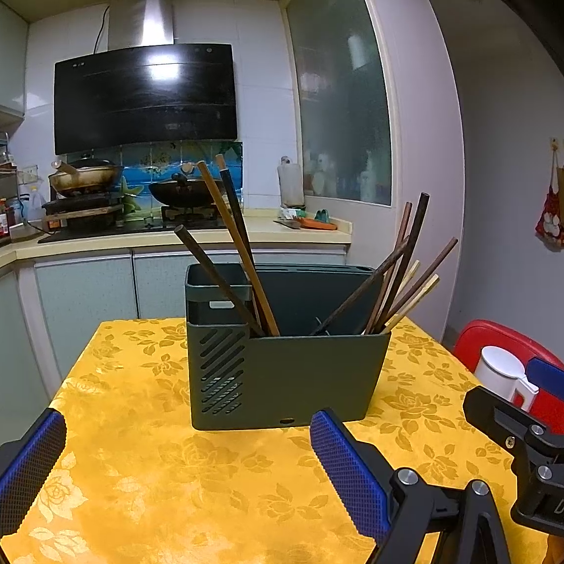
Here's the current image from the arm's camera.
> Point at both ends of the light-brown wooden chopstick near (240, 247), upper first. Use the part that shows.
(199, 161) and (276, 336)
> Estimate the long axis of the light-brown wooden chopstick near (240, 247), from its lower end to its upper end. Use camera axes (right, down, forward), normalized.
[-0.31, -0.86, -0.40]
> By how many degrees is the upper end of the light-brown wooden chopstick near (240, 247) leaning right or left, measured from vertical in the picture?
left by 24 deg
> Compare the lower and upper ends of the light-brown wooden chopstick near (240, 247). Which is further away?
the lower end
